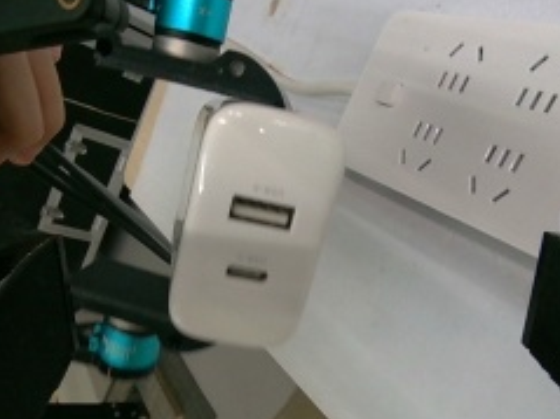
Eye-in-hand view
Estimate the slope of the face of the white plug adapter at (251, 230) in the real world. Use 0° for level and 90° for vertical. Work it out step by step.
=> Normal (right, down, forward): [0.10, 0.23, -0.97]
Up: [-0.74, -0.25, -0.63]
Result: 61°.
